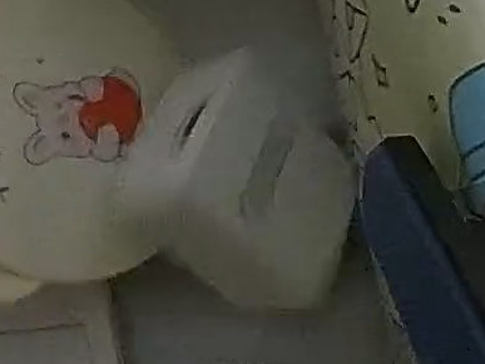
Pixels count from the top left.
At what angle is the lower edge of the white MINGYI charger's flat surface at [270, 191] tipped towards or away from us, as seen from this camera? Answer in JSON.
{"direction": "towards", "degrees": 1}
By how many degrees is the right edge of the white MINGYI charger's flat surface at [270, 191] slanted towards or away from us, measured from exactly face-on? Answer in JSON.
{"direction": "away", "degrees": 36}
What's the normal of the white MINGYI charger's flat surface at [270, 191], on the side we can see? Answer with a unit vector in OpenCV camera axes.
[0.56, -0.02, -0.83]
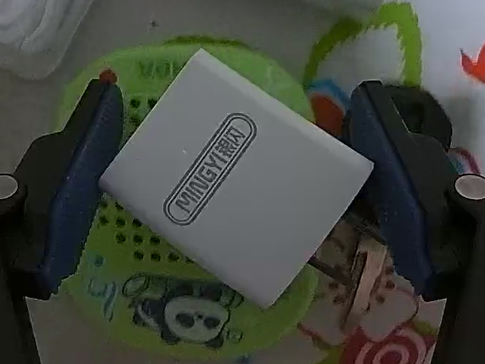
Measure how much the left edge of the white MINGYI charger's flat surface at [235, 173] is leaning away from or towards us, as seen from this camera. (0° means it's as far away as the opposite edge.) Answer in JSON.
{"direction": "away", "degrees": 4}
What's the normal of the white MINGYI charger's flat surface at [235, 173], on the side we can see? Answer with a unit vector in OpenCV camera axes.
[-0.06, 0.08, -0.99]
